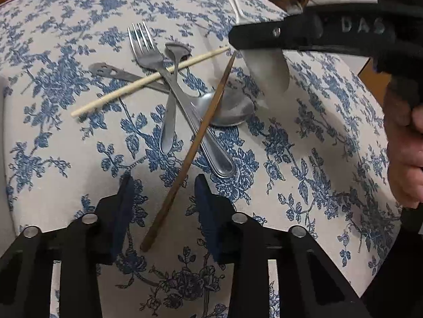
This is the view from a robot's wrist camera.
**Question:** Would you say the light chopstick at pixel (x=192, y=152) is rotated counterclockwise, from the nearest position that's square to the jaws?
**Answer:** Nope

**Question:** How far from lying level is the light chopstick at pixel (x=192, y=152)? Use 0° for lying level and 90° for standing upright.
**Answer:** 4°

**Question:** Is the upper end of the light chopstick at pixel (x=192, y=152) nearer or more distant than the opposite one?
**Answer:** More distant

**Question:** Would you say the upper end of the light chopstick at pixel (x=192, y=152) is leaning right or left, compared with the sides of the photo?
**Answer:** Right

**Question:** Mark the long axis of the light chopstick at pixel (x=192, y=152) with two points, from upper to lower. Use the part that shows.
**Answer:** (x=235, y=50) and (x=142, y=251)

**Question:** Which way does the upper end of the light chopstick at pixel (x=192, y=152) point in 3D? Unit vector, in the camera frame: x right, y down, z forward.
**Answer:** (0.34, -0.84, 0.42)

